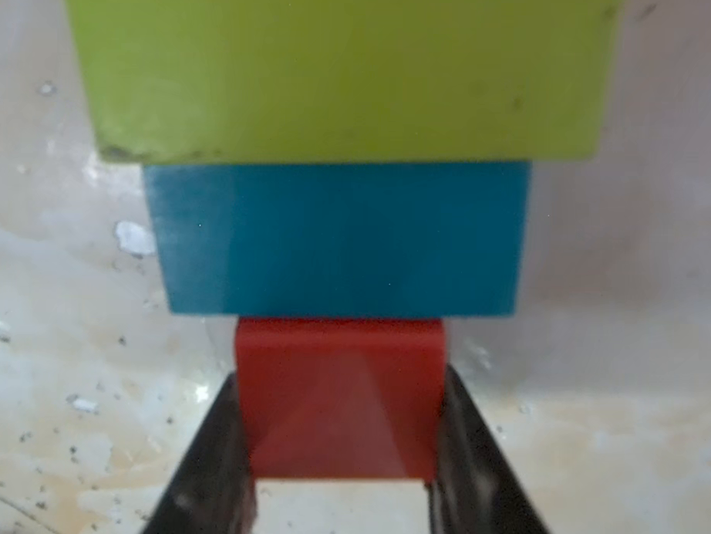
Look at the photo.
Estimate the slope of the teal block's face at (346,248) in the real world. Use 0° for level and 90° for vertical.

1 deg

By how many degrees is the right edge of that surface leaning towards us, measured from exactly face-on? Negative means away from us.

3

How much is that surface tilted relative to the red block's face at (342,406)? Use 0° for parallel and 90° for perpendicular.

2 deg

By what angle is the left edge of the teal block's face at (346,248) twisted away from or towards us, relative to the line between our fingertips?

away from us by 3 deg

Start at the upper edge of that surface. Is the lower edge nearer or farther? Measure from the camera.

farther

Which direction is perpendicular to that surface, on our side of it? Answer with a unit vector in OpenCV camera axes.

(-0.03, 0.63, -0.77)

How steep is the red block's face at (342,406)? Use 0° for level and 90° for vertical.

2 deg

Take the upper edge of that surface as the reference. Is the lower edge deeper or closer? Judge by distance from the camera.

deeper

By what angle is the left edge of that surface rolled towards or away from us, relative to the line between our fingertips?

away from us by 2 deg

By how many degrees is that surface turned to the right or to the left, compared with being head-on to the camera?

to the left by 3 deg

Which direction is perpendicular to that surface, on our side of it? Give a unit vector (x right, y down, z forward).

(-0.01, 0.61, -0.79)

